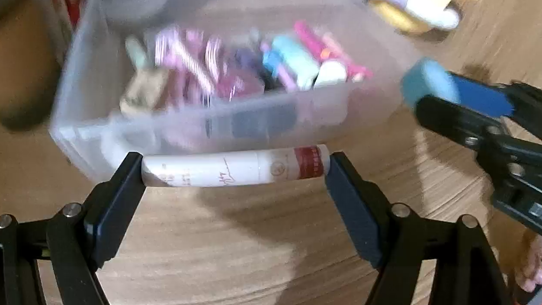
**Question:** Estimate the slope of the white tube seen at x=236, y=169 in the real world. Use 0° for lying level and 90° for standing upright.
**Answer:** 3°

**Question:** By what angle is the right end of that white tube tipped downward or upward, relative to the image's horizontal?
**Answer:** 3° upward

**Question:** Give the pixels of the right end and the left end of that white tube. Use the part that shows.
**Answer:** x=330, y=160 and x=141, y=171

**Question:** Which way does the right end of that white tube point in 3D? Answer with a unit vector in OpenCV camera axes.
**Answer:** (0.98, -0.07, 0.17)

